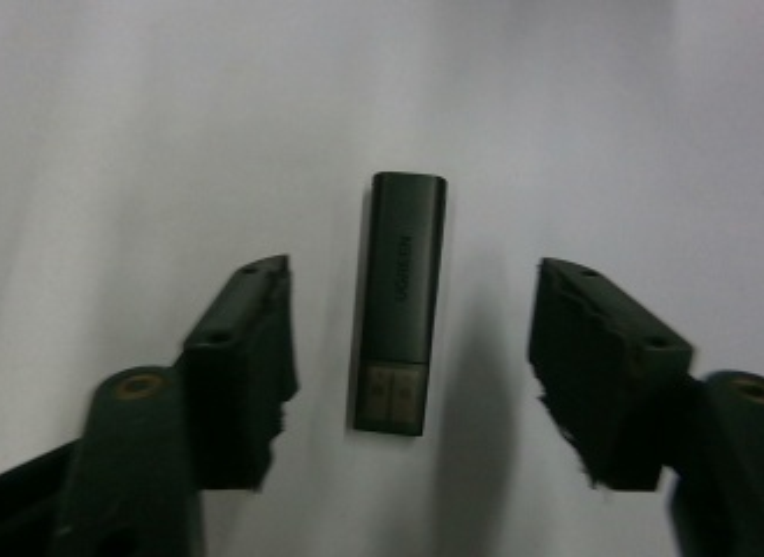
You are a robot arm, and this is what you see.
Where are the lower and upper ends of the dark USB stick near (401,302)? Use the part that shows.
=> (387,432) and (414,174)
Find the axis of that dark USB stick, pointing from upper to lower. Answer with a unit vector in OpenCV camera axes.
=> x=-0.11, y=0.98, z=-0.18
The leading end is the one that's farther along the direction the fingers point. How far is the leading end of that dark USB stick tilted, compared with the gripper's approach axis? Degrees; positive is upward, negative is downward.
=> 62
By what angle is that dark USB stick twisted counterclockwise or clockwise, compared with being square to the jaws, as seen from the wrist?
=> CW by 7 degrees
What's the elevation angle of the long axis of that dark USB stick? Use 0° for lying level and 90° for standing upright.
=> 1 degree
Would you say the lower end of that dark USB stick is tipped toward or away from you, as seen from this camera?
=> Toward
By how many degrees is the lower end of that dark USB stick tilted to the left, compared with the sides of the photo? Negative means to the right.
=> 6
